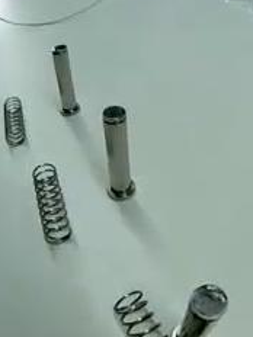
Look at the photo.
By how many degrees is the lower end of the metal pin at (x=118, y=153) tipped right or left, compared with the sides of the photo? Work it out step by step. Ends: lower (x=123, y=199); upper (x=113, y=106)
Result: 6° right.
